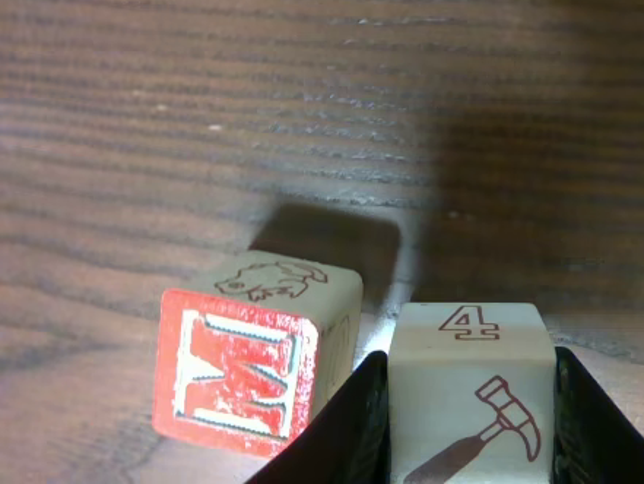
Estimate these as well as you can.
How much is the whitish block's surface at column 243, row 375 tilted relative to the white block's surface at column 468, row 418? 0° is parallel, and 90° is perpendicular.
4°

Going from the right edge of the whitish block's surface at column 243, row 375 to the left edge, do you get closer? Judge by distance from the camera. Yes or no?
no

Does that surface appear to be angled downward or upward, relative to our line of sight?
downward

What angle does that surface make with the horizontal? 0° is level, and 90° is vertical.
1°

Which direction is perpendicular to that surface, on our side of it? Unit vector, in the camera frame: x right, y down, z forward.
x=-0.35, y=0.18, z=-0.92

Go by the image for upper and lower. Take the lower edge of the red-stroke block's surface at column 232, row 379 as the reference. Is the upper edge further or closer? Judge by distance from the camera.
closer

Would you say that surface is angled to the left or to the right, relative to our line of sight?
to the left

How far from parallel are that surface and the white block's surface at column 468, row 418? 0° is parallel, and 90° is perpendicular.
5°

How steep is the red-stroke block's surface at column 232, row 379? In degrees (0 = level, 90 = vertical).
1°

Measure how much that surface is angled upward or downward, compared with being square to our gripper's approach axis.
16° upward

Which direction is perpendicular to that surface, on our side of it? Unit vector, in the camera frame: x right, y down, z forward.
x=-0.35, y=0.19, z=-0.92

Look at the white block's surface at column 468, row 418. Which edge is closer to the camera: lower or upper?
the upper edge

